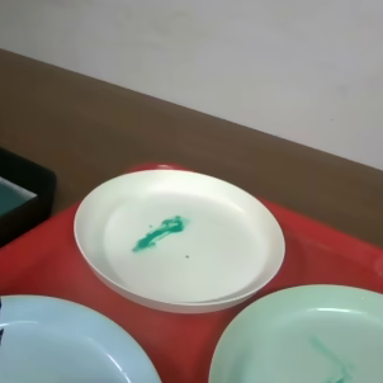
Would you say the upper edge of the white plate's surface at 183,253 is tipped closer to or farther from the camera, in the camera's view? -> farther
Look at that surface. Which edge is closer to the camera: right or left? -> left
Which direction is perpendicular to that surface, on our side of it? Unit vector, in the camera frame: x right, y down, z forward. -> (0.14, -0.81, -0.57)
